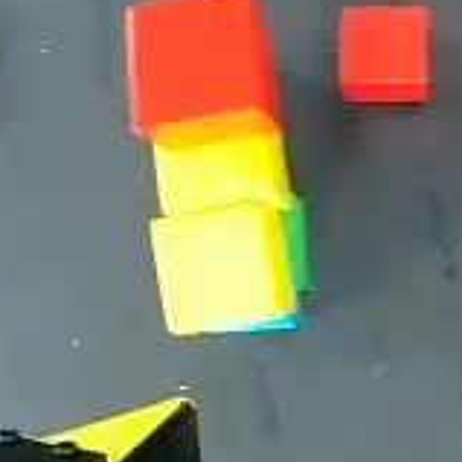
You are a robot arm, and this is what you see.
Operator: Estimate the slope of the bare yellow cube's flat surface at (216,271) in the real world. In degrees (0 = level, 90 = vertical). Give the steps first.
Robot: Normal (right, down, forward): [-0.29, -0.03, -0.96]
Up: [-0.29, -0.04, -0.96]
Result: 1 degree
